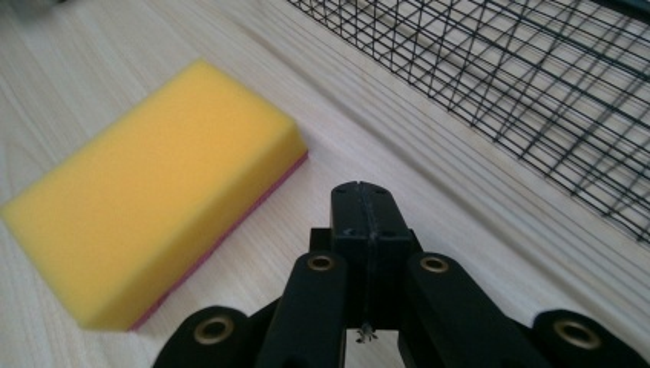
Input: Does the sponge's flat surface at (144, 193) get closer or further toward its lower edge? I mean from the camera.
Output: closer
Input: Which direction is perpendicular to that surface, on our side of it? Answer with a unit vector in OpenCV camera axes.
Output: x=-0.08, y=-0.44, z=-0.89
